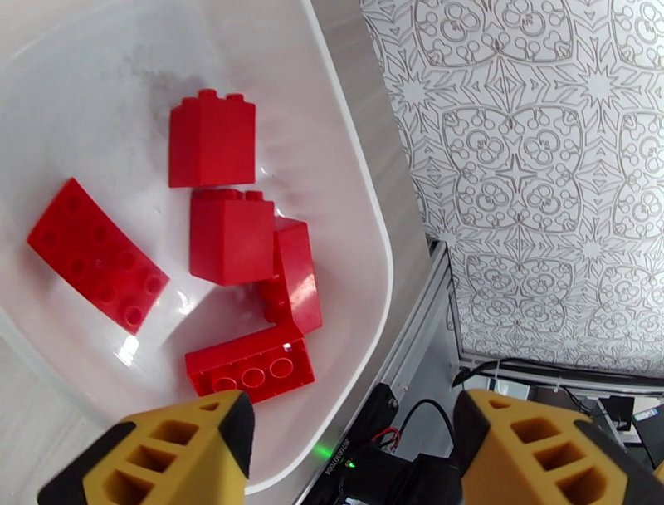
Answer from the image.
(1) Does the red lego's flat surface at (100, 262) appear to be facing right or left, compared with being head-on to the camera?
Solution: right
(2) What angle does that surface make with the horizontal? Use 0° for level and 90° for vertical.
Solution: 2 degrees
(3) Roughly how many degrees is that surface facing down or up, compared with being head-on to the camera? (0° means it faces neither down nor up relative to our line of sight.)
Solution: down by 7 degrees
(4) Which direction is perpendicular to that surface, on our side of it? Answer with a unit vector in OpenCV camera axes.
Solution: (0.80, 0.09, -0.59)
